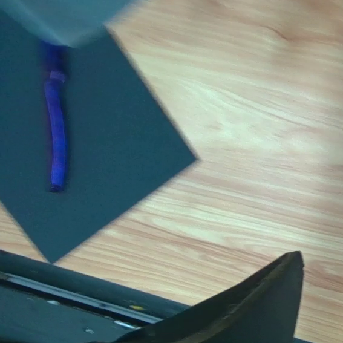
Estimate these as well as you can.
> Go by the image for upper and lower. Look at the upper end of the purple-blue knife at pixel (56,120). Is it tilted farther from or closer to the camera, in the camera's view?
Closer
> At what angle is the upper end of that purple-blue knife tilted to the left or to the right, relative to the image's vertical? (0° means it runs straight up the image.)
3° left
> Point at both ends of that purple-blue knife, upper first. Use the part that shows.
(51,43) and (60,192)
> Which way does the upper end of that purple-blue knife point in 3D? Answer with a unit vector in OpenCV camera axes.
[0.05, -0.97, -0.24]
